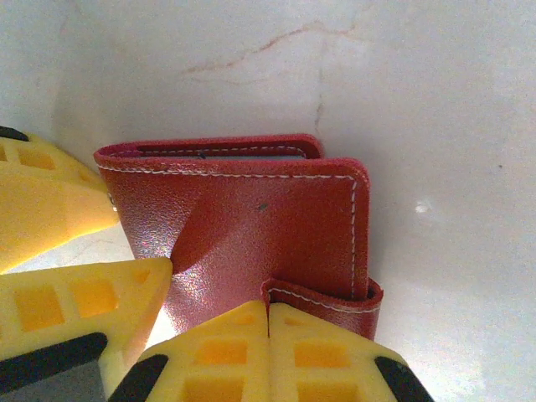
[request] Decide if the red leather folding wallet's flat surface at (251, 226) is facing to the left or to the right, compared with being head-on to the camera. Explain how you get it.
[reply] Normal (right, down, forward): [-0.33, 0.46, -0.82]
Result: left
